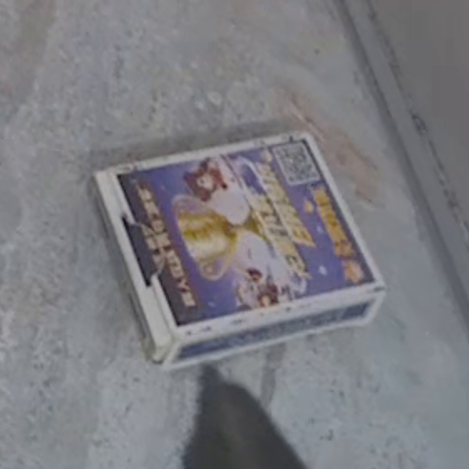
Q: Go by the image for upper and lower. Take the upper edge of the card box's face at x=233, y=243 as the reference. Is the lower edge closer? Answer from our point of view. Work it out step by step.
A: Normal (right, down, forward): (0.42, -0.40, -0.81)
Result: yep
